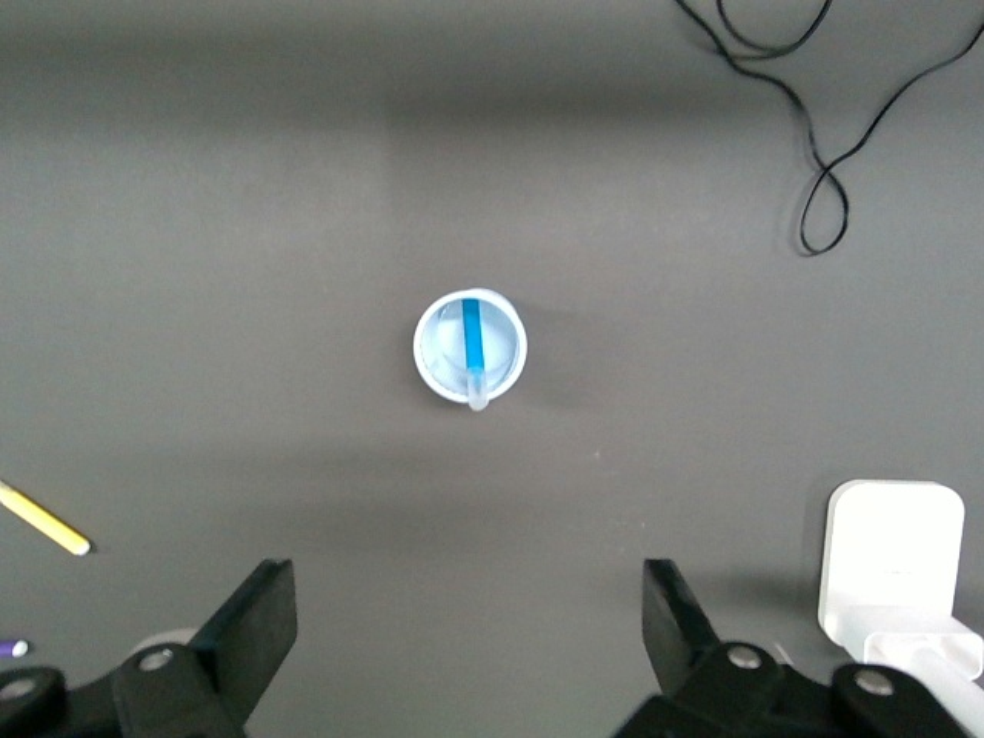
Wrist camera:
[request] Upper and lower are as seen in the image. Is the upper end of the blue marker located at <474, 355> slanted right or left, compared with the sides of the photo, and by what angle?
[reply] left by 5°
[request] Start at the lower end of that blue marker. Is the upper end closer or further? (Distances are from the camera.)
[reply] further
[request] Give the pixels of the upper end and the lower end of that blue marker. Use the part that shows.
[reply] <470, 298> and <479, 411>
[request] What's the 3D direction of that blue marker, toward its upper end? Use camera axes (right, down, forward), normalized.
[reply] [-0.08, -0.78, 0.62]
